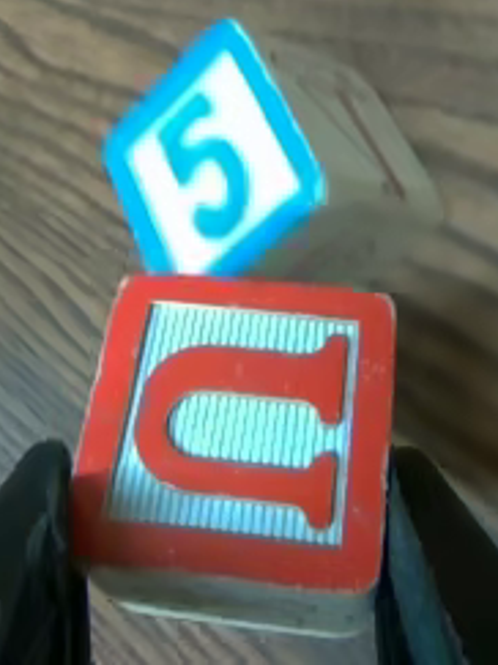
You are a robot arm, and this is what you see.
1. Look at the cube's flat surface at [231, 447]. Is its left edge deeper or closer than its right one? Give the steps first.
Normal (right, down, forward): x=-0.13, y=-0.43, z=-0.89
Result: Deeper.
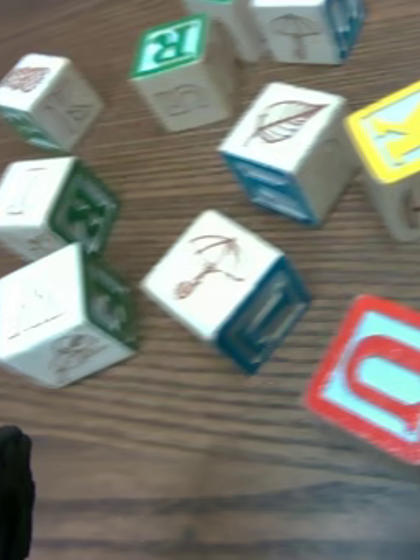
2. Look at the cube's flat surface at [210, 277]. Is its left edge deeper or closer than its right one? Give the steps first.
Normal (right, down, forward): x=-0.44, y=-0.43, z=-0.79
Result: Deeper.
